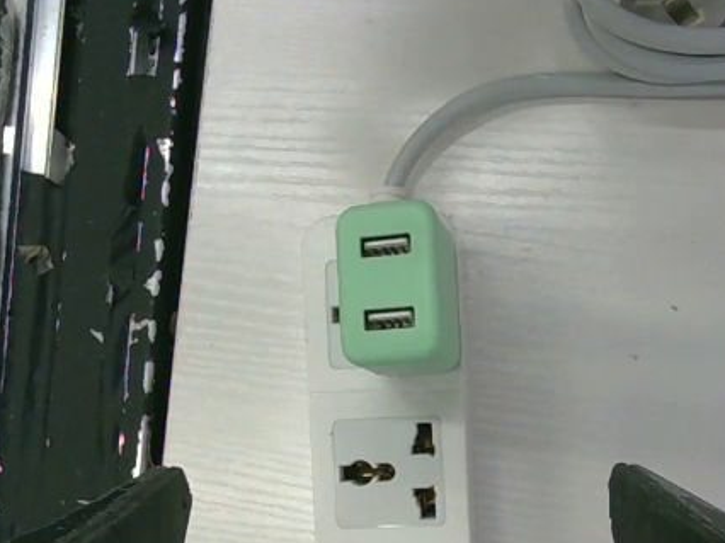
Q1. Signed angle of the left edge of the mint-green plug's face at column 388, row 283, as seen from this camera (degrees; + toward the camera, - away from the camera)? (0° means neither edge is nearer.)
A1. -10

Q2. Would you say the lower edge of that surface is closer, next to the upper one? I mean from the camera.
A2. Yes.

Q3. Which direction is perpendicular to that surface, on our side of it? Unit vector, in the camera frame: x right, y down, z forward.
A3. x=-0.20, y=-0.20, z=-0.96

